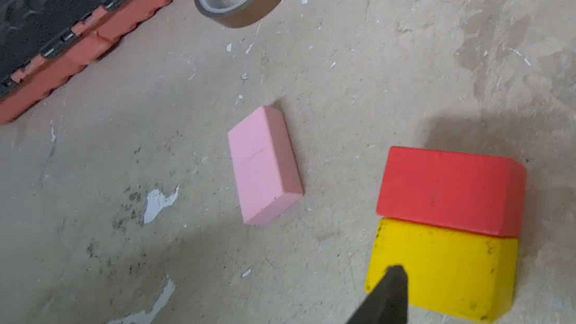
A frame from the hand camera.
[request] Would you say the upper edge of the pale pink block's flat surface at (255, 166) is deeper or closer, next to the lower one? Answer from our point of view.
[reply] Deeper.
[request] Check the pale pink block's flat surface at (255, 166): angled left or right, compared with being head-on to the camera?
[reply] Left.
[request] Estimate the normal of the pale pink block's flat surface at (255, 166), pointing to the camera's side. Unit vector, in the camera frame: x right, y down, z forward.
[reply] x=-0.73, y=-0.19, z=-0.66
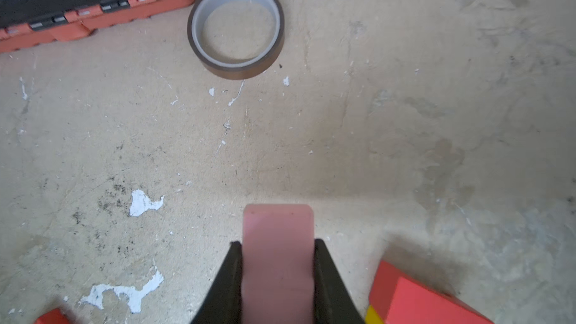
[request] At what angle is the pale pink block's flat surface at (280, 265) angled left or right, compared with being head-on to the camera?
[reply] 2° right.
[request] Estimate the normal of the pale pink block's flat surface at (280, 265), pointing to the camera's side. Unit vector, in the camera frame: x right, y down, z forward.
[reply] x=0.07, y=-0.12, z=-0.99
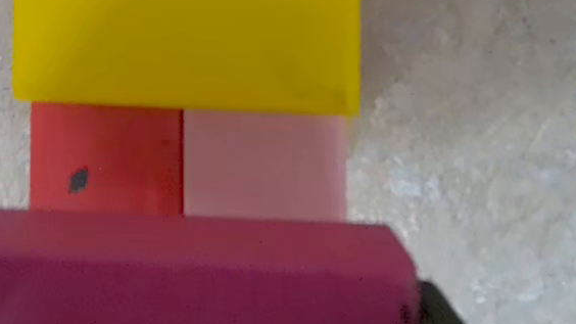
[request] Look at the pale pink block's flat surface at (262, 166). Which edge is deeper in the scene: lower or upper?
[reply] Lower.
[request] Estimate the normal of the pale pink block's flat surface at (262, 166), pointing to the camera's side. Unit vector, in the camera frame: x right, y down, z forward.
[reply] x=0.04, y=0.26, z=-0.96
